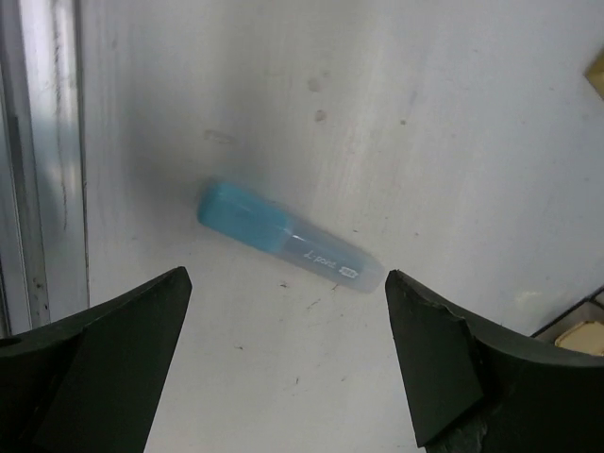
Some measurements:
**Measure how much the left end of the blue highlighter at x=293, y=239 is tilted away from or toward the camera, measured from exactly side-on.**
toward the camera by 35°

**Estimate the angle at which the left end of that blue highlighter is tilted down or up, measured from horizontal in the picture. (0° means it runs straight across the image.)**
up by 25°

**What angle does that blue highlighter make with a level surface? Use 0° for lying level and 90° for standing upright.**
6°

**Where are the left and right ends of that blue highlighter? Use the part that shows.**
x=203, y=196 and x=382, y=281

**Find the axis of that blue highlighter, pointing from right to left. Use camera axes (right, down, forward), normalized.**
x=-0.75, y=-0.38, z=-0.54

